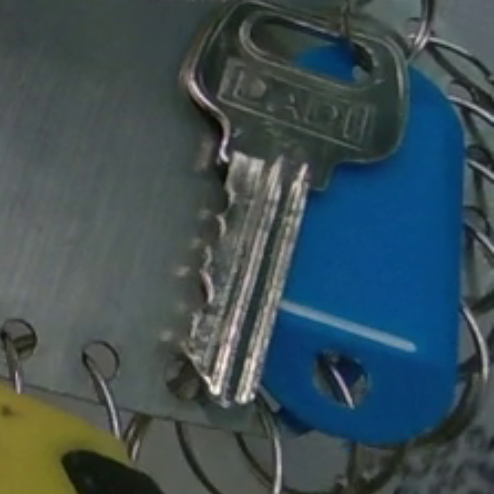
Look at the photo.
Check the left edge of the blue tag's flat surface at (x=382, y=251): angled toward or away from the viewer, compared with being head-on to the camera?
Toward the viewer.
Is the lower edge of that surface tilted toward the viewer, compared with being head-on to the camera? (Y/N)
Y
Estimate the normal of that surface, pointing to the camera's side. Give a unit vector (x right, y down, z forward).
x=0.29, y=-0.38, z=-0.88
